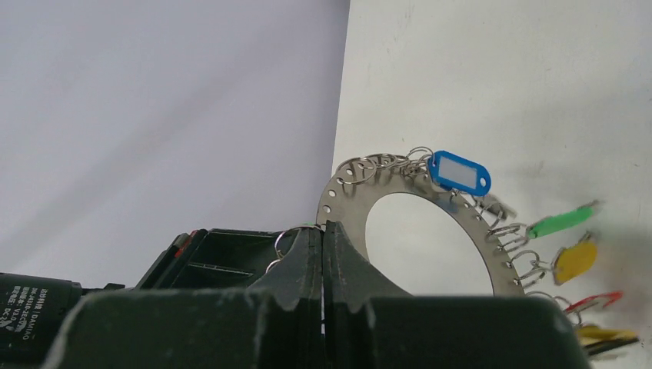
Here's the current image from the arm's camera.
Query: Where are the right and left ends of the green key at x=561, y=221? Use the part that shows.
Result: x=600, y=207 and x=526, y=234
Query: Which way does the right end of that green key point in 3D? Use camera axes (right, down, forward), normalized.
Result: [0.38, -0.43, -0.82]
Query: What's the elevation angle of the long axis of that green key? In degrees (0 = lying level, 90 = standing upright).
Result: 2 deg
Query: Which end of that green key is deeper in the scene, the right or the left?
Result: the left end
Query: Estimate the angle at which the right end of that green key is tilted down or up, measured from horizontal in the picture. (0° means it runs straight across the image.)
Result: up by 20 deg
